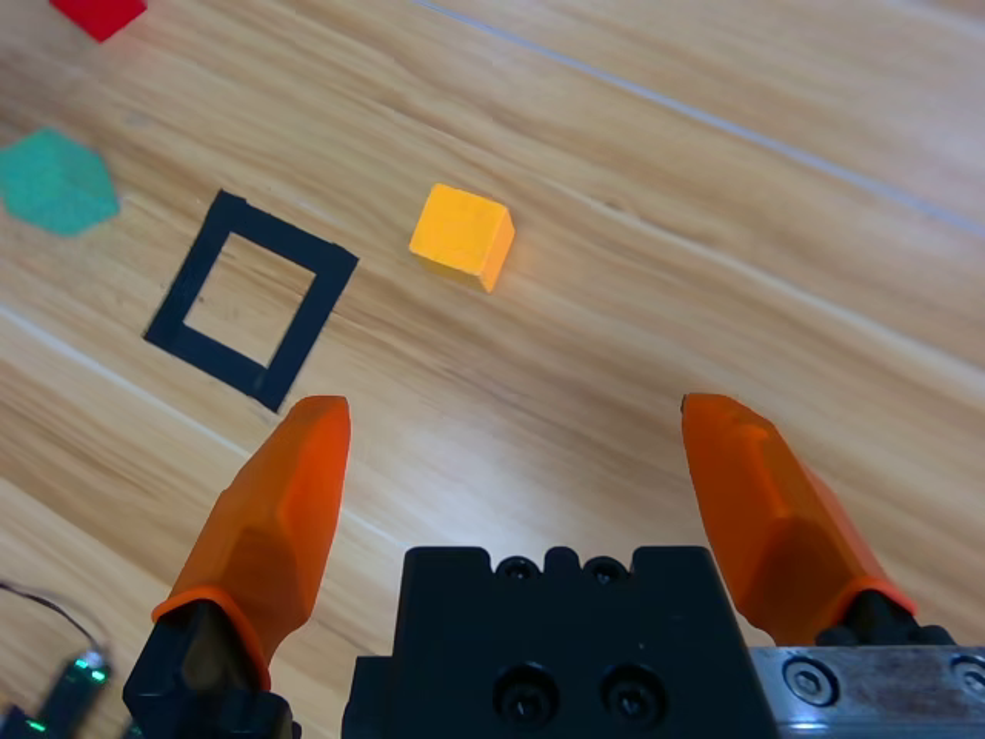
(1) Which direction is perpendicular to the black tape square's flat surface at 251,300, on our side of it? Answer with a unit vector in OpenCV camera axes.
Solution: [-0.14, -0.10, -0.98]
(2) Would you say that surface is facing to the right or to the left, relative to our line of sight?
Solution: Left.
